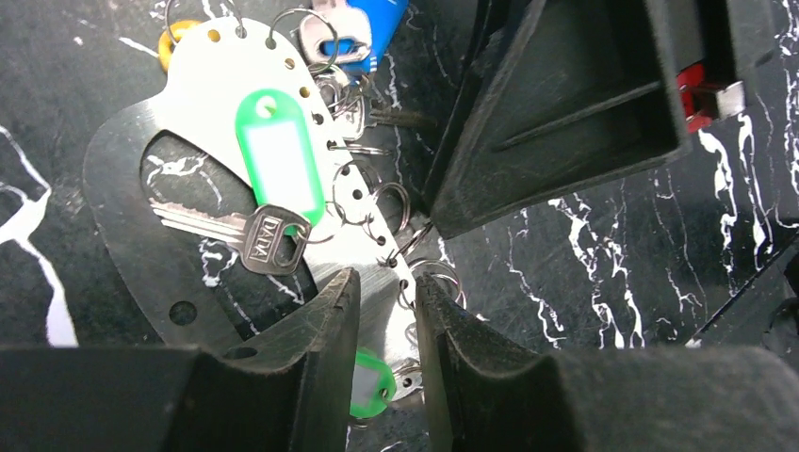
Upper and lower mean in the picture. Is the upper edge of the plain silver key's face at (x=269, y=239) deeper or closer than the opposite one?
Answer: closer
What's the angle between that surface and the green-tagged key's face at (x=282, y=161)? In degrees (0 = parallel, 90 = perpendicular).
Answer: 13 deg
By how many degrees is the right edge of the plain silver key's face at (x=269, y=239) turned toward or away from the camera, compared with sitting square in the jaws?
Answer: 23 deg away from the camera
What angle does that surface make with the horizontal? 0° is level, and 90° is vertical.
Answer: 13 deg
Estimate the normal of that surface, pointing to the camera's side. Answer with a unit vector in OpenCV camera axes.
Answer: [0.41, 0.22, -0.89]
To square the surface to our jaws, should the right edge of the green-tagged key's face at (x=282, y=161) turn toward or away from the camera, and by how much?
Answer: turn it 23 deg toward the camera
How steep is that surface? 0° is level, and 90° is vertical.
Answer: 2 deg
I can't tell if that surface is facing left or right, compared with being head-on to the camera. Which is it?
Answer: right
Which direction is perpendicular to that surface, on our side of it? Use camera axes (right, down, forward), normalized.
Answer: [0.41, 0.00, -0.91]
